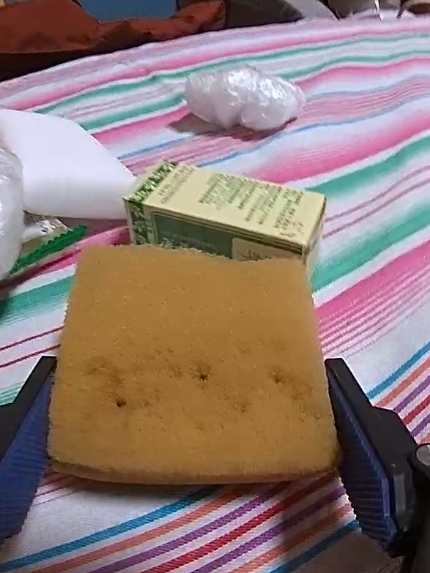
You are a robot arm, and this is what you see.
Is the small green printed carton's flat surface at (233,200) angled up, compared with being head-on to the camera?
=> Yes
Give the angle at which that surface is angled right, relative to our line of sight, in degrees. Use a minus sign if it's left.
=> 0
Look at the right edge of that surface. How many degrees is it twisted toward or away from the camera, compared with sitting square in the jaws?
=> 4° toward
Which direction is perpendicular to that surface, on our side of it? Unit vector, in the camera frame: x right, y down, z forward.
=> (-0.02, -0.65, -0.76)
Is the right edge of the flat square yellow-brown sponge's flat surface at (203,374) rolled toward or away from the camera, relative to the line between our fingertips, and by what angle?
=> 2° toward
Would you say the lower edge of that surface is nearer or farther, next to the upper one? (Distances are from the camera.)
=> Nearer
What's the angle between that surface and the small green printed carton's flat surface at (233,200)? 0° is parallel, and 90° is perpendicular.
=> 12°
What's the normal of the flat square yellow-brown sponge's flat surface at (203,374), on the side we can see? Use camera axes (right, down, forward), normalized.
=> (0.02, -0.49, -0.87)
